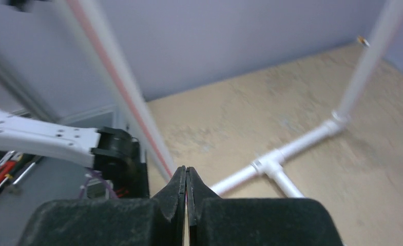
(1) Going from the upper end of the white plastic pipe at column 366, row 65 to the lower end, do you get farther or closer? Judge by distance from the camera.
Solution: farther
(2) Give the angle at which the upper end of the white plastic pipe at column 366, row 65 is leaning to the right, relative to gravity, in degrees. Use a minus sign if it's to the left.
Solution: 0
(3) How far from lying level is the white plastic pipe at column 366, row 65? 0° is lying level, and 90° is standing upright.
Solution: 87°
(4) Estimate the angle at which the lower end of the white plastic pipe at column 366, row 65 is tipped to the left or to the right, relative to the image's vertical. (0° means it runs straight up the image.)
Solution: to the left by 27°
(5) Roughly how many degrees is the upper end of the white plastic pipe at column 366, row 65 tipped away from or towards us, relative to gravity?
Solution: towards us by 3°
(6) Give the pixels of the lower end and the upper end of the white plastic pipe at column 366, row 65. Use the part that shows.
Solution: column 340, row 118 and column 400, row 0
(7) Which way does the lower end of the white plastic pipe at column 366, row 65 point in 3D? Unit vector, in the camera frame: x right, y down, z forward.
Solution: (0.18, 0.61, 0.77)
